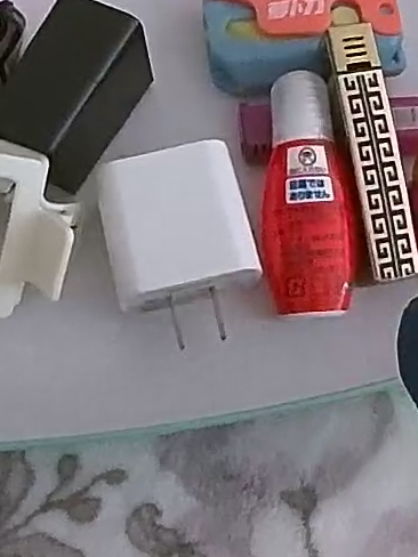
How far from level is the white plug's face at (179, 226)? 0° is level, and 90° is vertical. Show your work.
Normal (right, down, forward): x=0.06, y=-0.25, z=-0.97
Up: x=0.01, y=-0.28, z=-0.96
Result: 4°
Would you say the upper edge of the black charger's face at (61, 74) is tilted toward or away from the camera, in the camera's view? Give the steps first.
Normal (right, down, forward): x=-0.01, y=-0.17, z=-0.99
Result: Away
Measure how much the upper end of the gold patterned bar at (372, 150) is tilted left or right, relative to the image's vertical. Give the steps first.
Ends: upper (340, 19); lower (399, 282)
Result: Left by 13°
